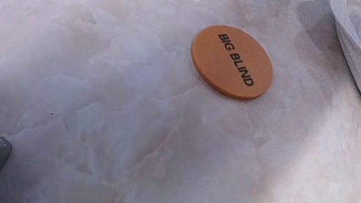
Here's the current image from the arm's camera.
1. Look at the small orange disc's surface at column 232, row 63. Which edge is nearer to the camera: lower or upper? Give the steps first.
Normal (right, down, forward): [0.22, -0.44, -0.87]
Result: lower
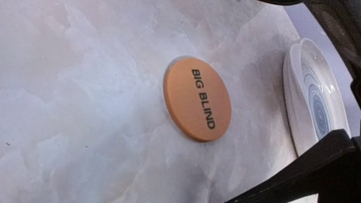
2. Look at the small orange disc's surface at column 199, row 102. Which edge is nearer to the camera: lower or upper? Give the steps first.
Normal (right, down, forward): [0.62, -0.30, -0.72]
Result: lower
